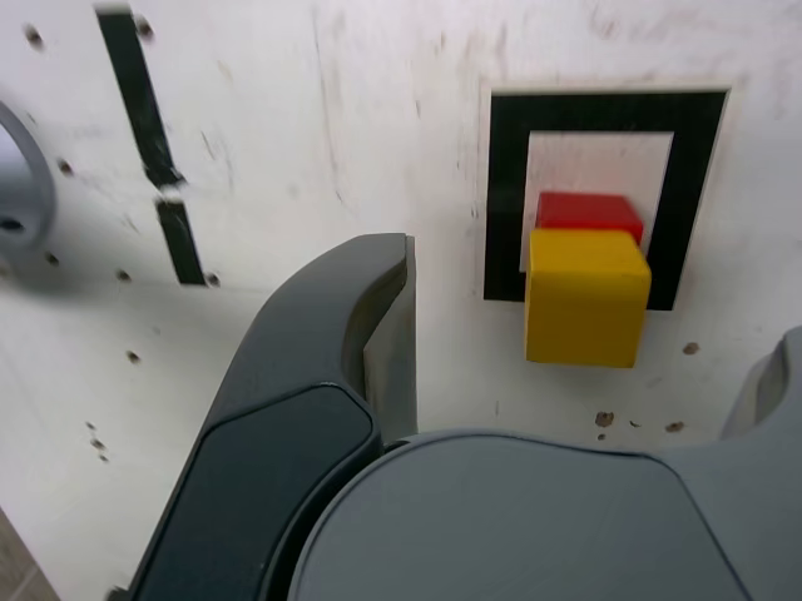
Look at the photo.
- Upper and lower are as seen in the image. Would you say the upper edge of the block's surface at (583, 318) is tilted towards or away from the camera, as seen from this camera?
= Towards
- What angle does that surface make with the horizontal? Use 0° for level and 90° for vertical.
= 1 deg
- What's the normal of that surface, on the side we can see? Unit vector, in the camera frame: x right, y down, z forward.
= x=-0.22, y=0.47, z=-0.85
